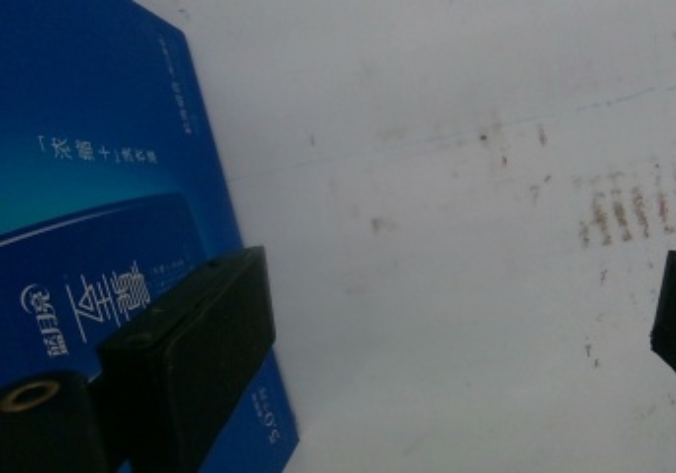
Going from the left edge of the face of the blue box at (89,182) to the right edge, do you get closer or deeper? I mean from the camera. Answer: deeper
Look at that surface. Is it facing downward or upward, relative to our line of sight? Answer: up
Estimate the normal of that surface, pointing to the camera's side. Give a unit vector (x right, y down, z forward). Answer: (0.95, -0.21, -0.23)
